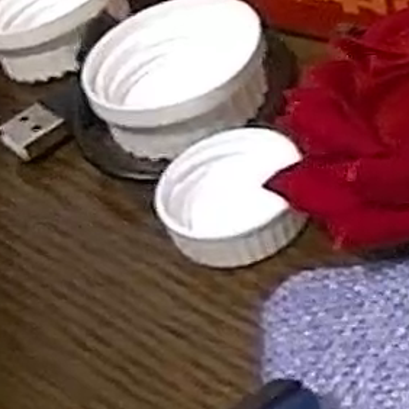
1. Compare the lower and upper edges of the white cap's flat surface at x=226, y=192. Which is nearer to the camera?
lower
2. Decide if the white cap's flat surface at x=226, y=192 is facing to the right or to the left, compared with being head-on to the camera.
left
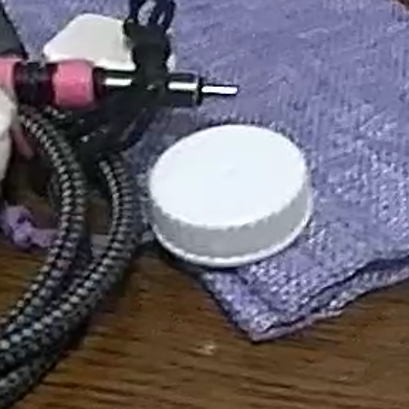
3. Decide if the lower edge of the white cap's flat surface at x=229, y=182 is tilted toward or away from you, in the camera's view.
toward
